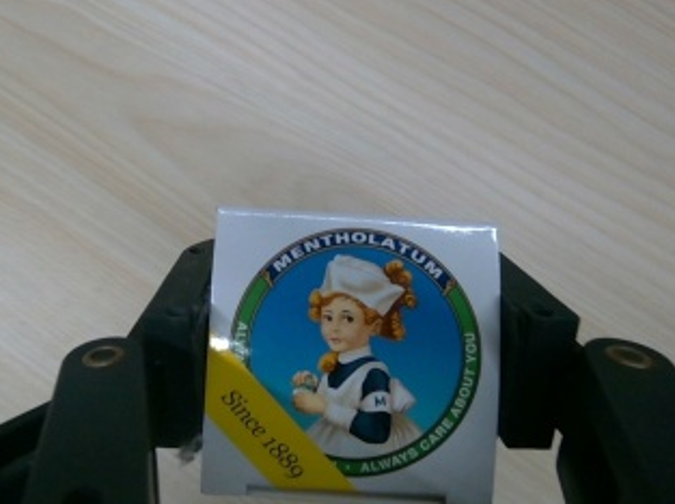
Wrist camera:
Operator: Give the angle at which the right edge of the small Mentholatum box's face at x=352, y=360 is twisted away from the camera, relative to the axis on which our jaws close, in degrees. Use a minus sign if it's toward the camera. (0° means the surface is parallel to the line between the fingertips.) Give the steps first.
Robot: Normal (right, down, forward): (0.10, -0.13, -0.99)
Line between the fingertips: (1.00, 0.00, 0.10)
Result: 0
